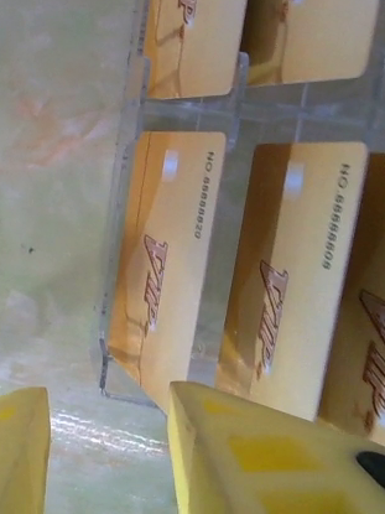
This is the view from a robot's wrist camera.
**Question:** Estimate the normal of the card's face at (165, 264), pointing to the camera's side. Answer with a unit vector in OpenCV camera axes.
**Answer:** (-0.83, -0.04, -0.56)

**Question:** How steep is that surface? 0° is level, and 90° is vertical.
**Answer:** 66°

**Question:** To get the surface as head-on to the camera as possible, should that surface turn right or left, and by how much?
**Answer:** Turn it right by 59°

